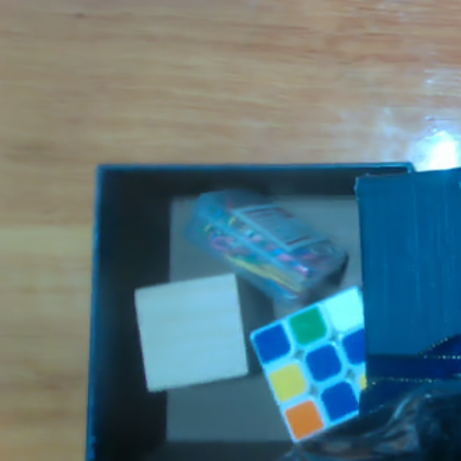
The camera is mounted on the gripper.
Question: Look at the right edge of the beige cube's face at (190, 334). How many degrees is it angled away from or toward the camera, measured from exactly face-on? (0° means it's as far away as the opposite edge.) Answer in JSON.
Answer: {"direction": "toward", "degrees": 21}

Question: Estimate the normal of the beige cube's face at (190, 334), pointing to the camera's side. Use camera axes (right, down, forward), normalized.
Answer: [-0.31, -0.08, -0.95]

